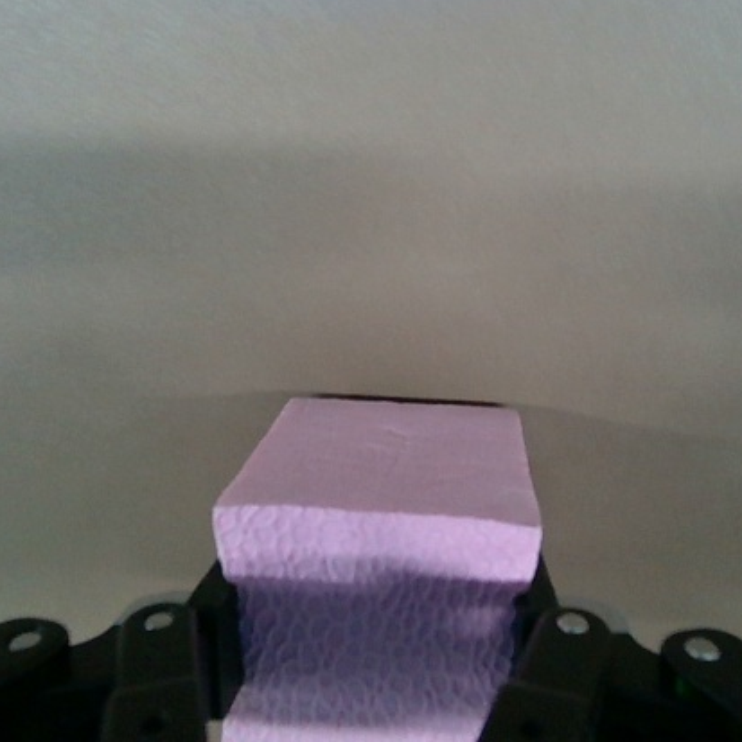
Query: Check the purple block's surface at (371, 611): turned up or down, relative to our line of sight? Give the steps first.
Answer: Normal (right, down, forward): [-0.17, 0.26, -0.95]
Result: Down.
